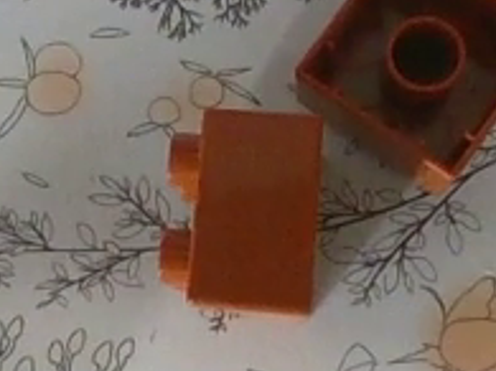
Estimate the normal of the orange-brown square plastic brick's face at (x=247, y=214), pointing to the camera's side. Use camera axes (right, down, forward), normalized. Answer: x=-0.06, y=-0.15, z=-0.99
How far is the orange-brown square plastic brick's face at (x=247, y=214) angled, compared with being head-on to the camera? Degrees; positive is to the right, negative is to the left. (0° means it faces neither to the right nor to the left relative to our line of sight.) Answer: -3
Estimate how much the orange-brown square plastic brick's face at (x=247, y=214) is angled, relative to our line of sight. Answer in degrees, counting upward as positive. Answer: 7
